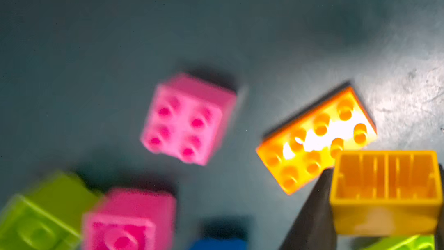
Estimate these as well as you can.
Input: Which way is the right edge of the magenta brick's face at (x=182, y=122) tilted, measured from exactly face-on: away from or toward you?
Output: toward
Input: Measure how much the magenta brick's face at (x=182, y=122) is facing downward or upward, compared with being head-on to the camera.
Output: 24° down
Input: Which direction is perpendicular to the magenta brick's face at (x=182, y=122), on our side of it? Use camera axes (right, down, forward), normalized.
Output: [-0.43, 0.37, -0.83]
